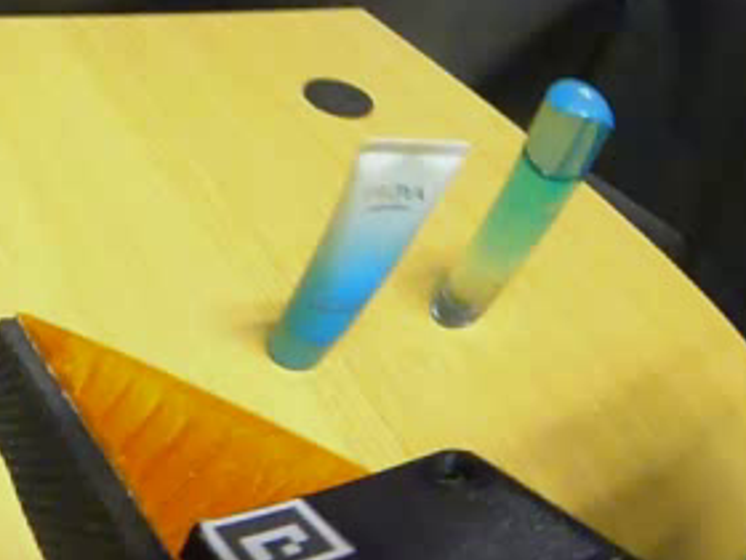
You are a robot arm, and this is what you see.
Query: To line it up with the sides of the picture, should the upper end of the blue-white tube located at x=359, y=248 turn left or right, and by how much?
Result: turn it left by 31°
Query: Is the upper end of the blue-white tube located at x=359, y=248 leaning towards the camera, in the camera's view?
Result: yes
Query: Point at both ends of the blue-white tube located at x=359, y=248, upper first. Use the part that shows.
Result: x=424, y=126 and x=283, y=365
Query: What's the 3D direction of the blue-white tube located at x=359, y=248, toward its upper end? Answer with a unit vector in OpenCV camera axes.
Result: x=0.40, y=-0.70, z=-0.59
